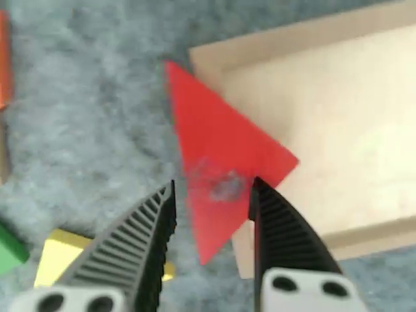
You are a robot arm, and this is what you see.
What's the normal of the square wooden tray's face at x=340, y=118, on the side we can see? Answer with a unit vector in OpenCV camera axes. (0.05, 0.40, -0.92)
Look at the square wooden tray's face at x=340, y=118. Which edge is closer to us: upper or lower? The upper edge
